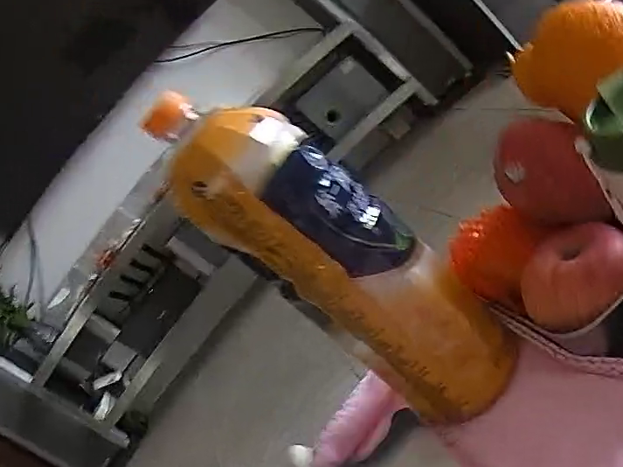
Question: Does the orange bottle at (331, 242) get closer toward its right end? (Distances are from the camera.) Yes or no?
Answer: No.

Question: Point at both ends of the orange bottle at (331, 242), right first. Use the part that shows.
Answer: (494, 401) and (157, 100)

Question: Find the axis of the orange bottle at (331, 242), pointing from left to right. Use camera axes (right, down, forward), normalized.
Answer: [0.71, 0.66, 0.25]

